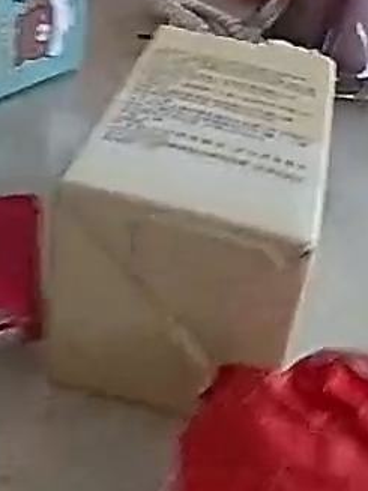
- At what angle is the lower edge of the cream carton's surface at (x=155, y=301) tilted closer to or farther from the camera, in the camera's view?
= 31° farther from the camera.
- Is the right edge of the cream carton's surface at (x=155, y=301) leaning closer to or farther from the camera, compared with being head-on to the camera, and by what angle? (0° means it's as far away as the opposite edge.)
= 12° closer to the camera.
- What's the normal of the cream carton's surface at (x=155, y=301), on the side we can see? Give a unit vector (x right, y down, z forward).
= x=-0.15, y=0.46, z=-0.88
